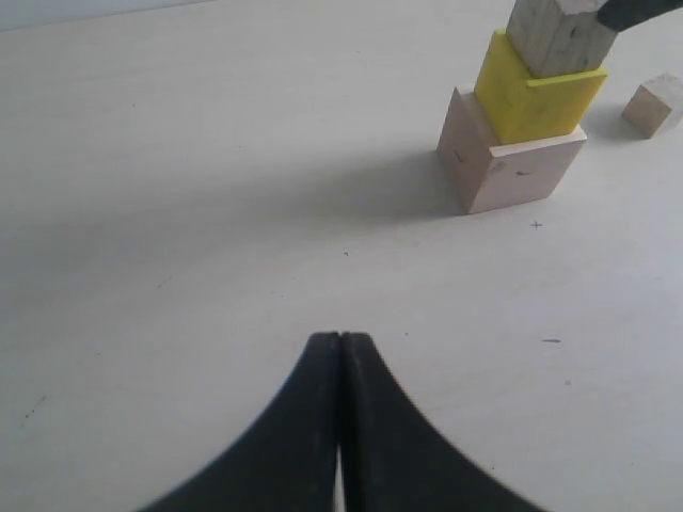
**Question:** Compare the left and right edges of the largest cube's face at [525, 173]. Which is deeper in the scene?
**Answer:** Right.

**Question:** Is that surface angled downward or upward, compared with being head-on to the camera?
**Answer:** Down.

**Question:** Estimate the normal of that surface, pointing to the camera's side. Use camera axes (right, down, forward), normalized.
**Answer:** (0.26, 0.84, -0.47)

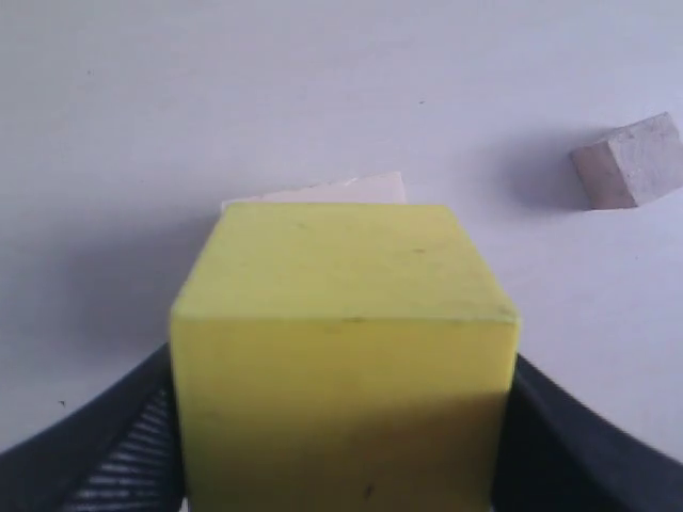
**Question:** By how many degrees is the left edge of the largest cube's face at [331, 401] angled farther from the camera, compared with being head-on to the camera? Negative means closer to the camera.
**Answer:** -2

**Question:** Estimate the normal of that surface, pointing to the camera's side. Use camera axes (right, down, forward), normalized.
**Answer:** (0.04, 0.42, -0.91)

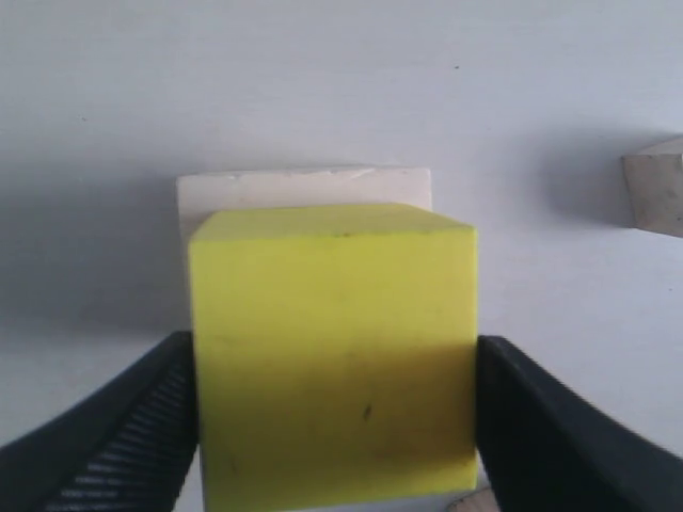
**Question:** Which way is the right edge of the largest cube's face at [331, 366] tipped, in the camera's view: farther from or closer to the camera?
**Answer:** Farther.

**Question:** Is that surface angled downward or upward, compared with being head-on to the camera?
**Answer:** Down.

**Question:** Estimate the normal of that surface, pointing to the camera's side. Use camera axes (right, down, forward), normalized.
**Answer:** (0.15, 0.16, -0.98)

